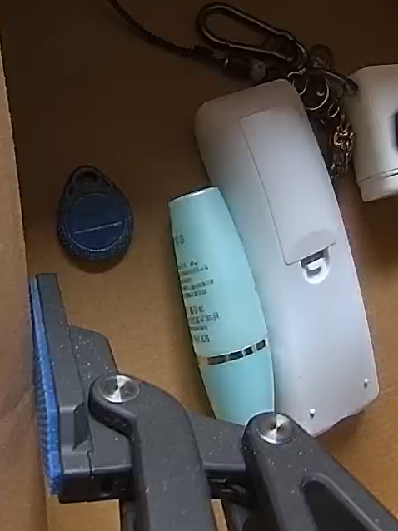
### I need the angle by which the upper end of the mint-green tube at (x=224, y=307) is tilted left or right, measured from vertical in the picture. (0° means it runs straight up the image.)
14 deg left

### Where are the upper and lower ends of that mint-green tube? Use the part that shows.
(x=192, y=192) and (x=248, y=422)

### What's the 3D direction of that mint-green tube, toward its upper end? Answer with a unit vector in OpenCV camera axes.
(-0.28, -0.96, -0.01)

